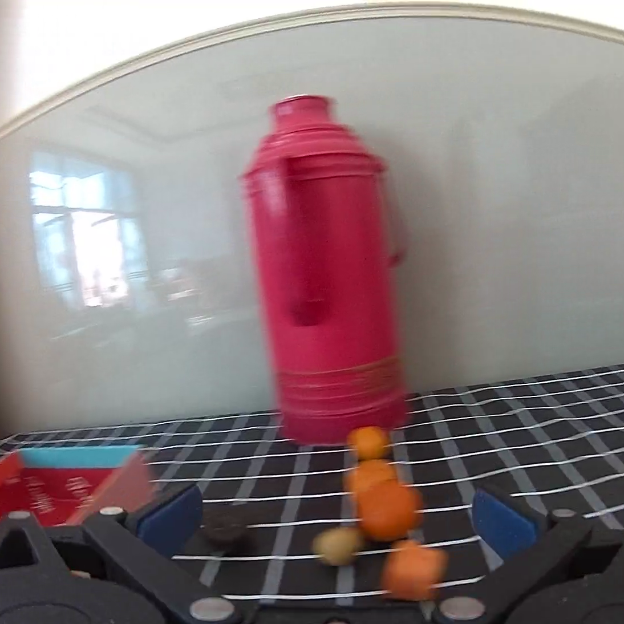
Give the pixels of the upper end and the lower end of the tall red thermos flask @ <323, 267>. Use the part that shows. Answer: <305, 95> and <342, 442>
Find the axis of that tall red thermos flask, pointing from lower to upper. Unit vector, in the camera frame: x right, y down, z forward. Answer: (-0.12, -0.98, -0.15)
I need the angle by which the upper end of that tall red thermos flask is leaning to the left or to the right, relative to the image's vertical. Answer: left by 6°
